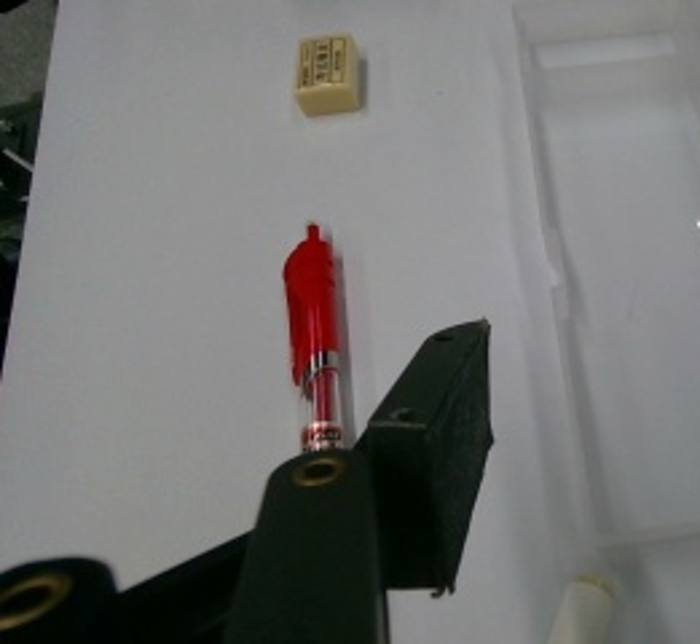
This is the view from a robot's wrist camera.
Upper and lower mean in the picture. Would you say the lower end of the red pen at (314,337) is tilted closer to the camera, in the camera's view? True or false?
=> true
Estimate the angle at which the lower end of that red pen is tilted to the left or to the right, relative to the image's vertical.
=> 4 degrees to the right
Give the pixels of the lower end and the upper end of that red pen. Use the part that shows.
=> (323,450) and (306,224)
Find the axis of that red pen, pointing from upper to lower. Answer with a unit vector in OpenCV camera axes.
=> [0.09, 0.87, -0.49]
